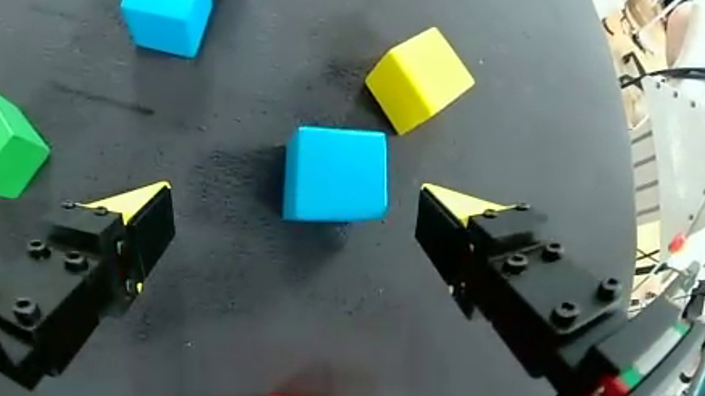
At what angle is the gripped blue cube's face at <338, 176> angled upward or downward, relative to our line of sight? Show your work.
Normal (right, down, forward): (0.30, -0.05, -0.95)
Result: 7 degrees upward.
